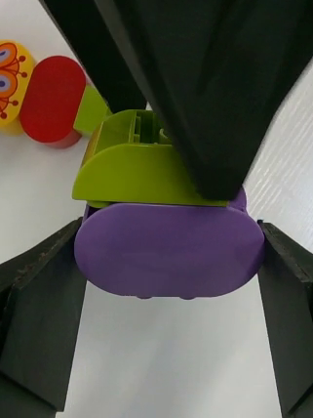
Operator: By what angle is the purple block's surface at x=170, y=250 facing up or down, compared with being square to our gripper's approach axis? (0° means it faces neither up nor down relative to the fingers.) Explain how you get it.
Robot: Normal (right, down, forward): (0.02, 0.54, -0.84)
Fingers: (0.05, -0.80, 0.59)
Result: 21 deg up
